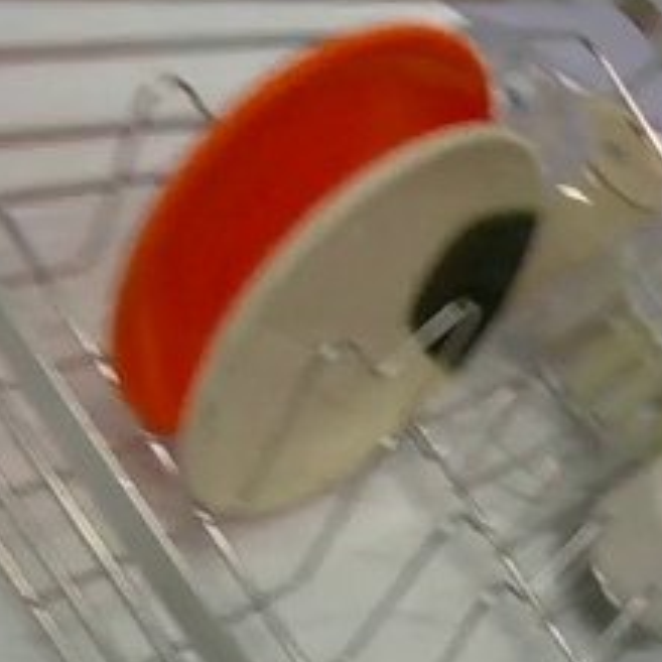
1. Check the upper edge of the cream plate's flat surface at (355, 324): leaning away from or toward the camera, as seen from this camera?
Toward the camera.
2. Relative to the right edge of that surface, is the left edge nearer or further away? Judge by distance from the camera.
Nearer.
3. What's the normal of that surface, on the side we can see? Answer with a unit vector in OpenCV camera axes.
[0.69, 0.61, -0.39]
